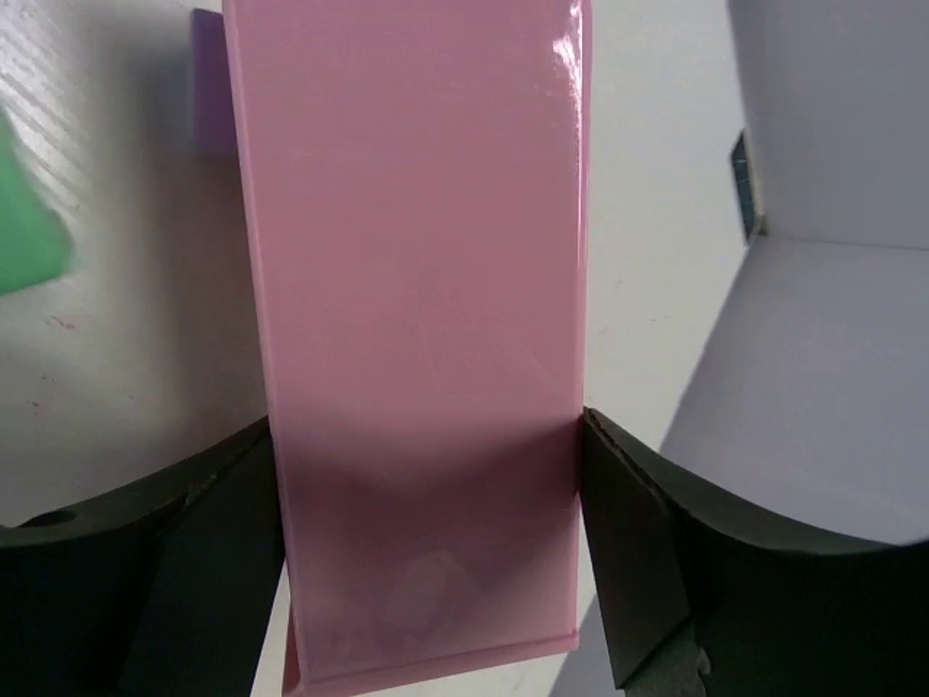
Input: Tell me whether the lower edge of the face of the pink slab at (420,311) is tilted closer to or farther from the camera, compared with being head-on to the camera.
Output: Farther
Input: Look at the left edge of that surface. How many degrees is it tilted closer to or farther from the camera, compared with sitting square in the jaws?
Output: 12° closer
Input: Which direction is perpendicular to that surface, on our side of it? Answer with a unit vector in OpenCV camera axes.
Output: x=0.20, y=0.25, z=-0.95
